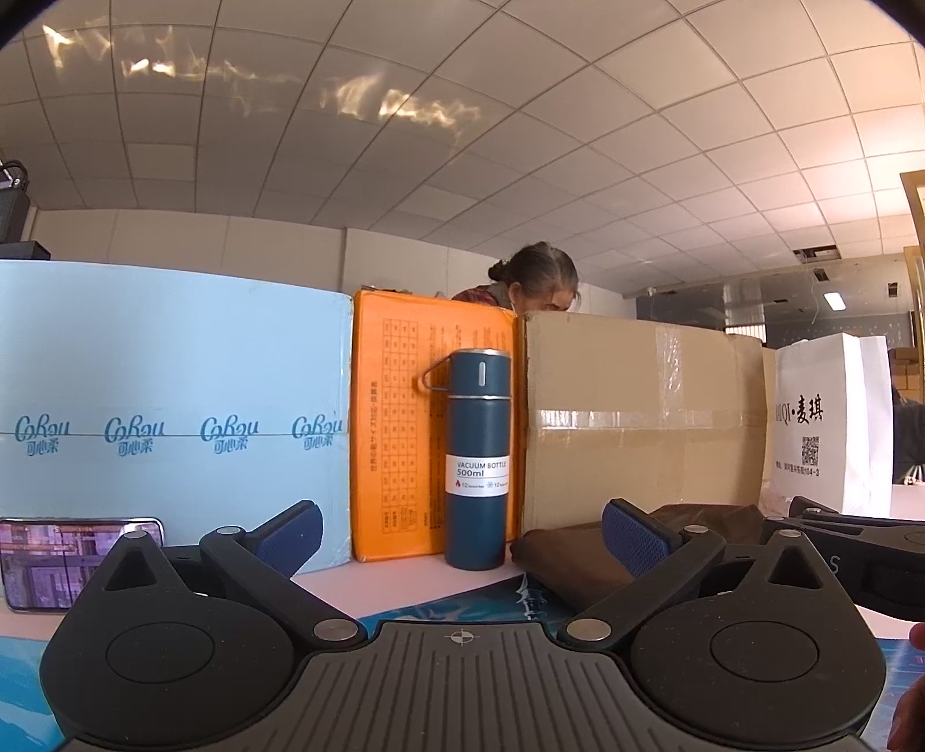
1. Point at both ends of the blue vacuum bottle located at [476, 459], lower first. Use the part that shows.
[473, 570] and [479, 349]
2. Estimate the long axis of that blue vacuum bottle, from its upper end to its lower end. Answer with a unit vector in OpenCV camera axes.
x=-0.02, y=1.00, z=-0.06
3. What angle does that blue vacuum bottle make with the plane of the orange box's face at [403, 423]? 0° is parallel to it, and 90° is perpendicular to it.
2°
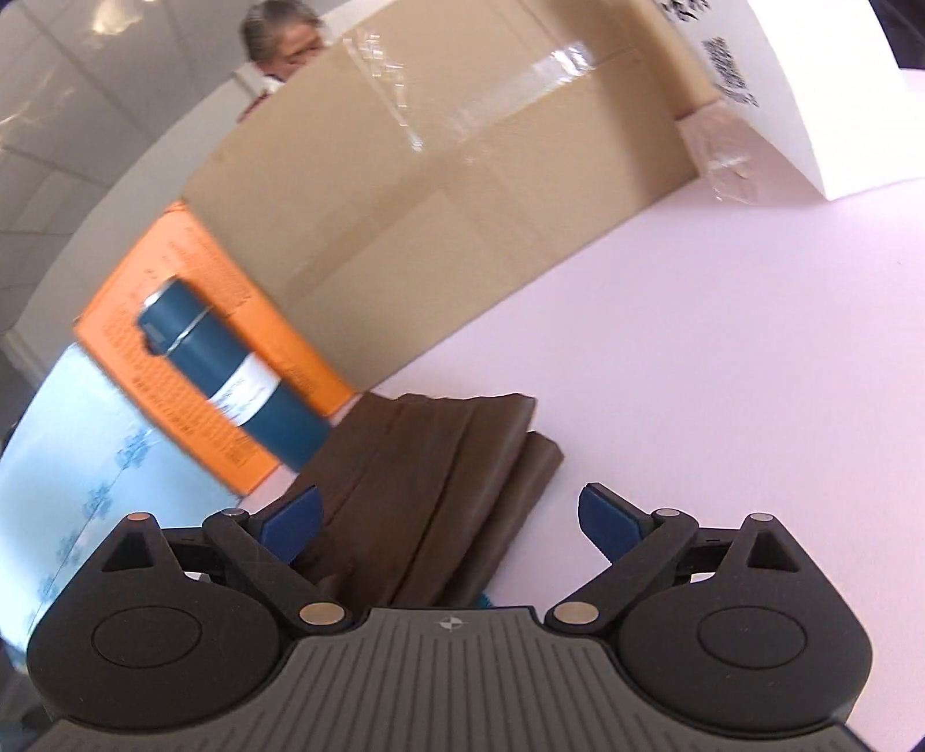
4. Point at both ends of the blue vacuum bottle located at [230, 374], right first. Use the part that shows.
[314, 452] and [152, 292]
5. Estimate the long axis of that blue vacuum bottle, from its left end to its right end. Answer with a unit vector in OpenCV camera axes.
x=0.56, y=0.68, z=0.47
